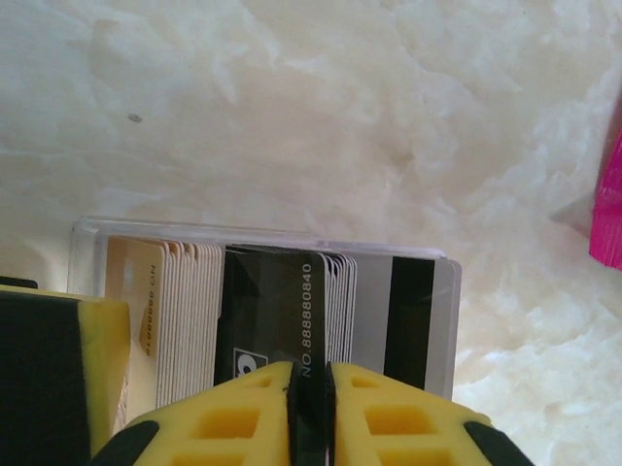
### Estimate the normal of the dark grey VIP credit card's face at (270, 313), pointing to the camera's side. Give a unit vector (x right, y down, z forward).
[-0.41, -0.05, -0.91]

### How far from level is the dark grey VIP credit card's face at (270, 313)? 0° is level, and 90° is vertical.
42 degrees

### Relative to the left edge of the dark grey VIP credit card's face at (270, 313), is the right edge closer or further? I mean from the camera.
closer

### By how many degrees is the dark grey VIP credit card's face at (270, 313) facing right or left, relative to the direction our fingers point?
27 degrees left

